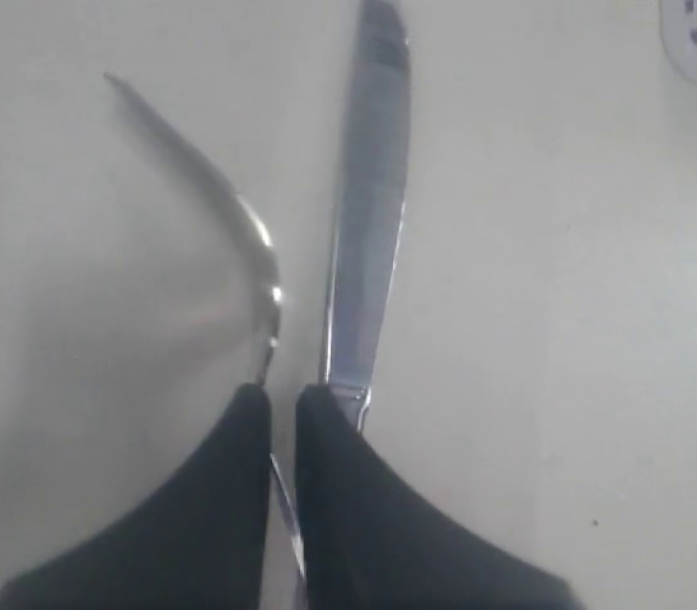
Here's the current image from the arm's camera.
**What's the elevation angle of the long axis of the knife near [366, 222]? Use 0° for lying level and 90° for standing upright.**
1°

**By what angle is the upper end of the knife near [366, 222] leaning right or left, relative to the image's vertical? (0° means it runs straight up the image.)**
Right by 7°

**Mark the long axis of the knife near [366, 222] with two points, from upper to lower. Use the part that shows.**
[393, 0] and [342, 428]

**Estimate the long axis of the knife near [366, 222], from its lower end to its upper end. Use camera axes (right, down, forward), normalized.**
[0.12, -0.99, 0.04]

